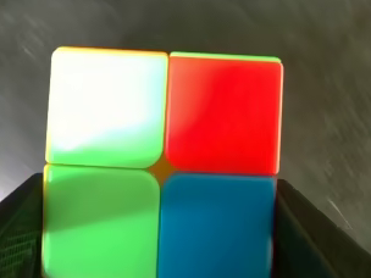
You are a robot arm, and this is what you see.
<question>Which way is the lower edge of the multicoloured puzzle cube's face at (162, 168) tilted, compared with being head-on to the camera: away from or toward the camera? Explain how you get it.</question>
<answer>Normal (right, down, forward): x=0.04, y=0.11, z=-0.99
Result: away</answer>
